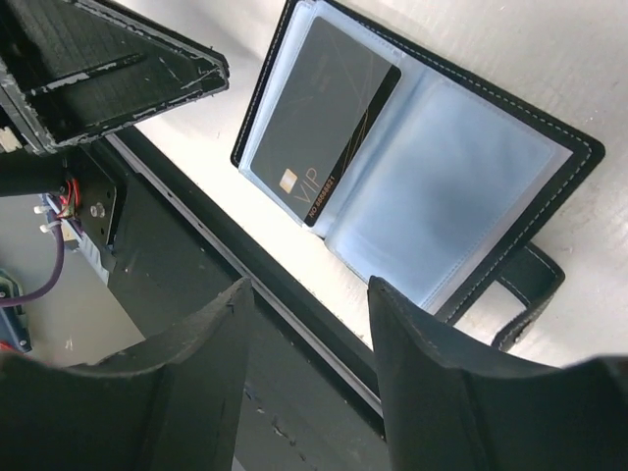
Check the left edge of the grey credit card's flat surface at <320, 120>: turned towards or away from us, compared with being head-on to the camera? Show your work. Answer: Normal (right, down, forward): (-0.59, 0.16, -0.79)
Result: away from us
